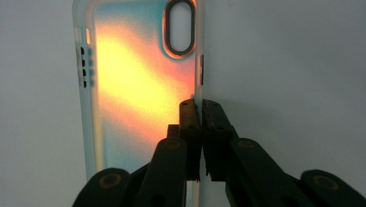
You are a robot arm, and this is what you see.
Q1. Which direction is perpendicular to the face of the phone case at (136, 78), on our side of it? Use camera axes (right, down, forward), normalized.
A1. [-0.18, 0.17, -0.97]

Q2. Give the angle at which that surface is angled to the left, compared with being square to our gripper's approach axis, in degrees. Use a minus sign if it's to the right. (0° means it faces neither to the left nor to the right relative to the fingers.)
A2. 11

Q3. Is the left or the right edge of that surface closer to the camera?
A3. Right.

